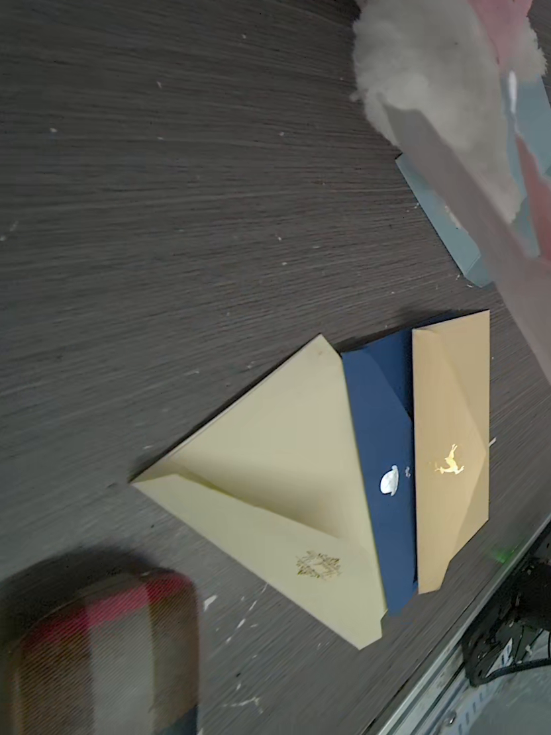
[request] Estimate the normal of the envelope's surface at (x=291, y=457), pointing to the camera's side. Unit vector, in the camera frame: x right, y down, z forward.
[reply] (0.51, 0.16, -0.85)
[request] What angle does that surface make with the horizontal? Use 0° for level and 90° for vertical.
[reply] 1 deg.
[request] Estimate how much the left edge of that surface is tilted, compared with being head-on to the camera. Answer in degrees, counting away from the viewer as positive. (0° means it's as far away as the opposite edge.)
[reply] -34
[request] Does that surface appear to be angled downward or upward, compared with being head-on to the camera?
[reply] Down.
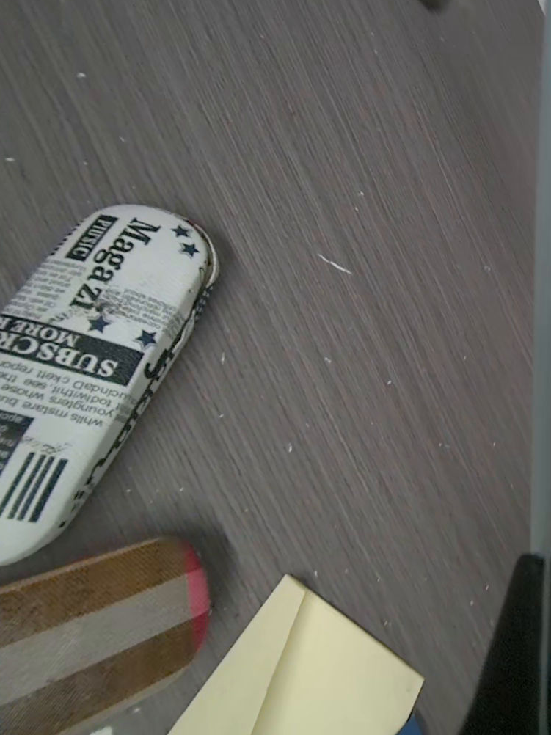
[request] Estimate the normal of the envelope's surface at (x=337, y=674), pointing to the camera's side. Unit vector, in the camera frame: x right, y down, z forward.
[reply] (0.18, -0.17, -0.97)
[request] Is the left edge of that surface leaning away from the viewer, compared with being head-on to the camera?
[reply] No.
